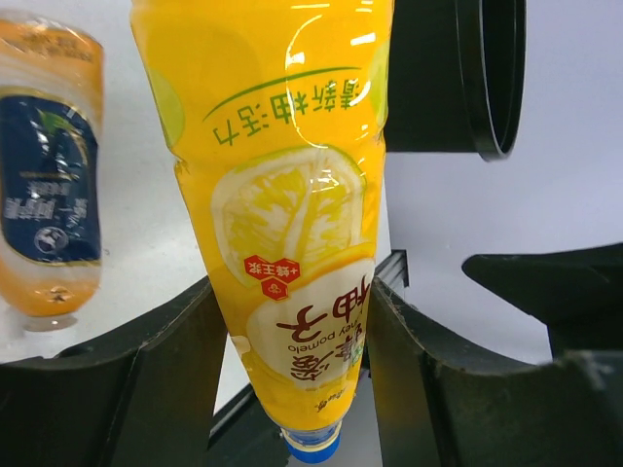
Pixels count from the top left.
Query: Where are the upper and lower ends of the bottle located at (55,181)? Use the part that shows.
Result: (52,19) and (58,329)
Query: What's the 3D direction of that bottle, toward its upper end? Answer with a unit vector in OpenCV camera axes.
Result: [0.05, -0.99, -0.09]
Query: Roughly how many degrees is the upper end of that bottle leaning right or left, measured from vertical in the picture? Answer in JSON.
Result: {"direction": "left", "degrees": 1}
